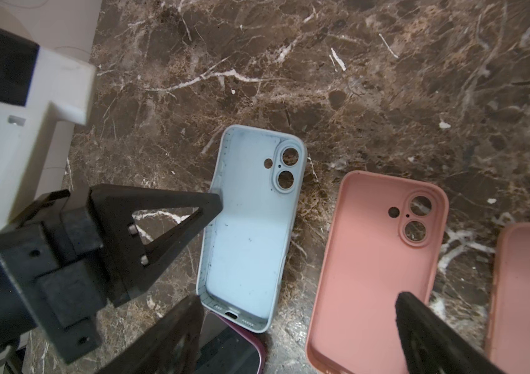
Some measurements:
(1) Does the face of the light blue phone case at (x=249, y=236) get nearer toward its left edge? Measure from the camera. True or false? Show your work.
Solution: Normal (right, down, forward): x=-0.46, y=0.02, z=-0.89
Result: false
